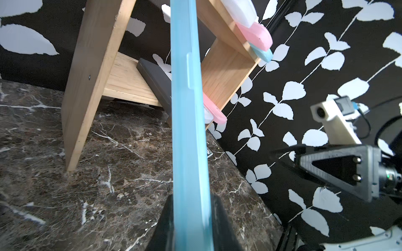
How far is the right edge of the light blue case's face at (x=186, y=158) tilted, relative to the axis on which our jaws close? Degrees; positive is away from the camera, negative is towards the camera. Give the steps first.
Normal (right, down, forward): (-0.15, -0.23, -0.96)
Line between the fingertips: (1.00, 0.00, 0.02)
Result: -10

